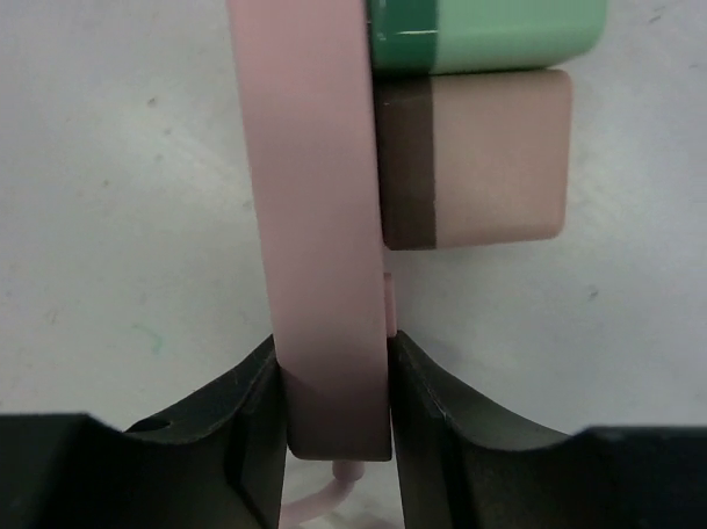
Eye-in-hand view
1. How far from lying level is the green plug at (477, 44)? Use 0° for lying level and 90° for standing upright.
10 deg
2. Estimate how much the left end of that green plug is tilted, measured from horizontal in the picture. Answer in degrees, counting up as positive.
-1
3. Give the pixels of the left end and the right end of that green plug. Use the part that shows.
(367, 46) and (600, 41)
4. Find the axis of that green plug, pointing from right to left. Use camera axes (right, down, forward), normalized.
(-1.00, 0.05, -0.06)
